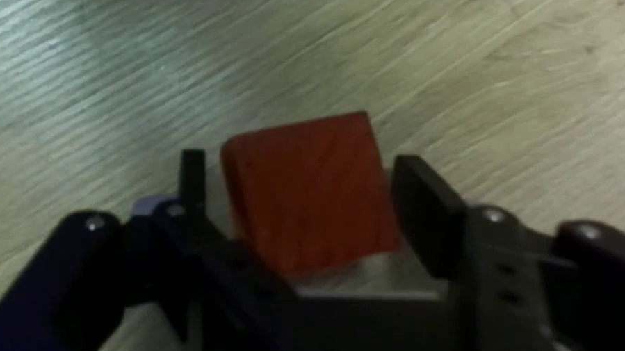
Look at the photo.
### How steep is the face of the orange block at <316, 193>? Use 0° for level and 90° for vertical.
1°.

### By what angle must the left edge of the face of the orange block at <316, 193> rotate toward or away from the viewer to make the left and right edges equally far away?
Turn it 16° away from the viewer.

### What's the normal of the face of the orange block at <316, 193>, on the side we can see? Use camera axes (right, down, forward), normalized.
x=0.26, y=-0.06, z=-0.96

